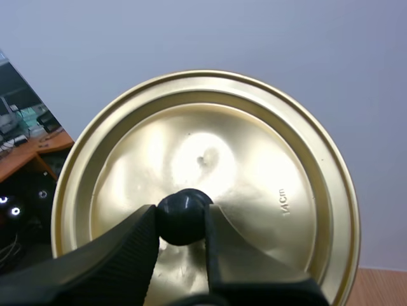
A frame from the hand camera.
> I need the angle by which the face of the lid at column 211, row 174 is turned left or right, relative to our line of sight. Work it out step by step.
Normal (right, down, forward): (-0.16, -0.19, -0.97)
Result: left by 7°
